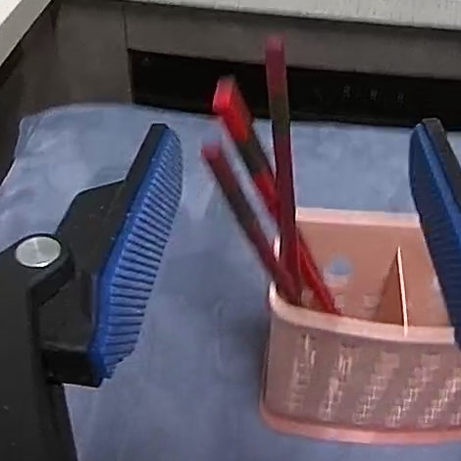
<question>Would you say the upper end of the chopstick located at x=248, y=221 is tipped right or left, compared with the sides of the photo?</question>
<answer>Left</answer>
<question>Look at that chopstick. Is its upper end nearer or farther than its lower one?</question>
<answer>Nearer</answer>
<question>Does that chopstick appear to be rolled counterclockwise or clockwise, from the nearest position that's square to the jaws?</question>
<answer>Counterclockwise</answer>
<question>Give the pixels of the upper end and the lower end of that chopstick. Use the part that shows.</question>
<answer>x=207, y=142 and x=291, y=298</answer>
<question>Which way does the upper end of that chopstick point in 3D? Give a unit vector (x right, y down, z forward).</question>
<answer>(-0.36, -0.65, -0.67)</answer>
